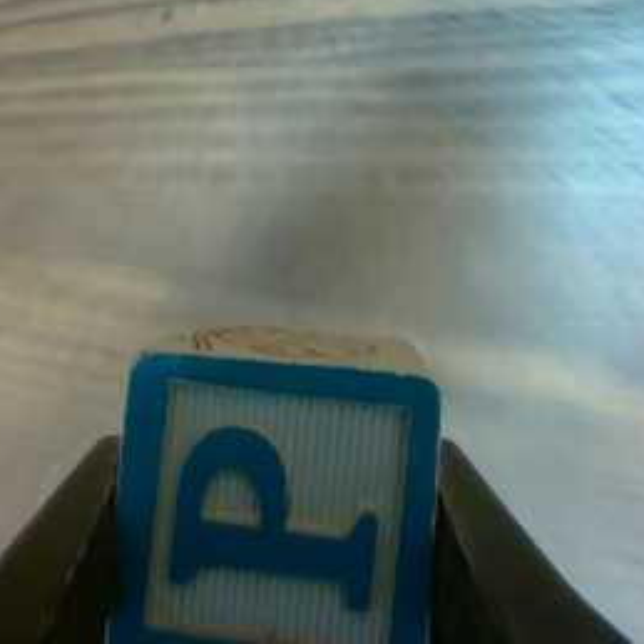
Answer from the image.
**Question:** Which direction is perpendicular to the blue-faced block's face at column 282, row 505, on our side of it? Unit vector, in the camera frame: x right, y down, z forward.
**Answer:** (0.01, 0.10, -1.00)

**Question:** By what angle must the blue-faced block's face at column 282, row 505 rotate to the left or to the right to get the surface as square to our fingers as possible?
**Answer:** Turn it 3° right.

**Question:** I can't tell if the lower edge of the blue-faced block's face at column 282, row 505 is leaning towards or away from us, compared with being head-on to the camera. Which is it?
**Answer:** Away.

